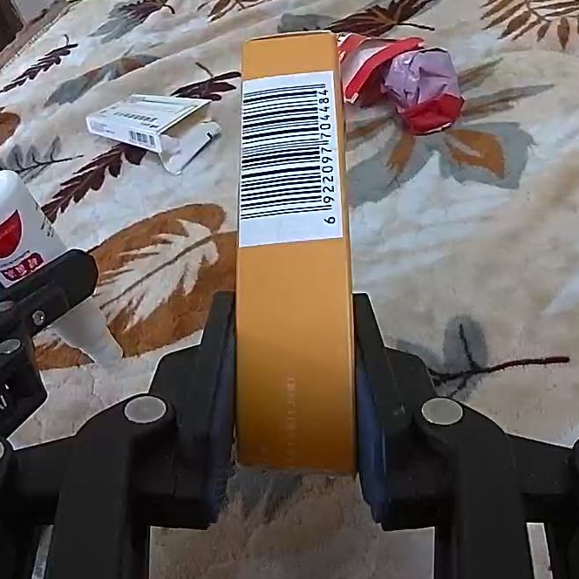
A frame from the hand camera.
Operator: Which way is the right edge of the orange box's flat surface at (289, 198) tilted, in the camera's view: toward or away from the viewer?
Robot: toward
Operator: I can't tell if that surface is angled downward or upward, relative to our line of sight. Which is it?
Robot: up
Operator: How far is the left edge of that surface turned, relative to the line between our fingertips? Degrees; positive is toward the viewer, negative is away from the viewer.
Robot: -9
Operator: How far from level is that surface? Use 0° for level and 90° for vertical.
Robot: 26°
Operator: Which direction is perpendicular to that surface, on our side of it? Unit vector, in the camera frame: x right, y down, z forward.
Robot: (-0.15, -0.25, -0.96)
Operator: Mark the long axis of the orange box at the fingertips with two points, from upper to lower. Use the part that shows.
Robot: (292, 32) and (295, 474)
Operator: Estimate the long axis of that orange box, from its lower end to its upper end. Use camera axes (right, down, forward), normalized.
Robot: (0.00, -0.97, 0.23)
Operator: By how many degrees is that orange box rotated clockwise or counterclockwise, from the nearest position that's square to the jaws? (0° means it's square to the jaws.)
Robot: 0°
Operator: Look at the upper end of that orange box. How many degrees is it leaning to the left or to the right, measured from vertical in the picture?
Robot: 0°
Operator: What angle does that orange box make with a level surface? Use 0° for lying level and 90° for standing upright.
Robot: 25°
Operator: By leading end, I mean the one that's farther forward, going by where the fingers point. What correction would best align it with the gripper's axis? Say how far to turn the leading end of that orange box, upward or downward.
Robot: turn it 48° down
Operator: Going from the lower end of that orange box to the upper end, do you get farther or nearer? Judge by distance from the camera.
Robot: farther
